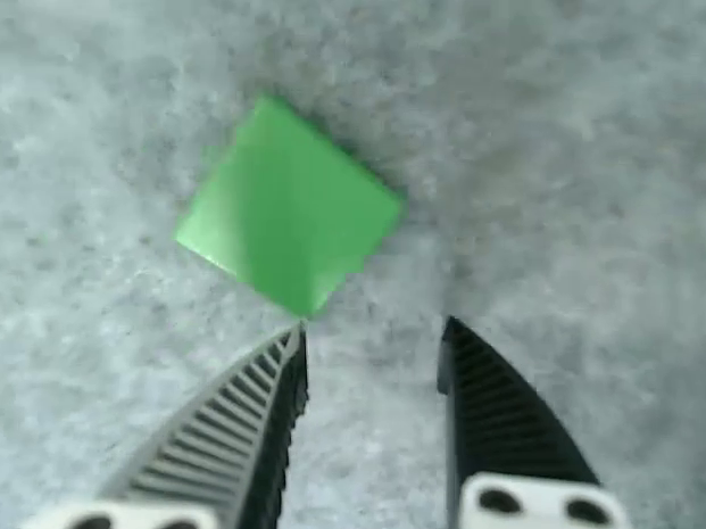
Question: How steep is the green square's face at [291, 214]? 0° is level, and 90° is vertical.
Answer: 3 degrees

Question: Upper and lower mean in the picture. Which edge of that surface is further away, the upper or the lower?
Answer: the lower edge

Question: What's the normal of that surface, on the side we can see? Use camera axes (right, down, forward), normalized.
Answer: [0.02, 0.38, -0.93]

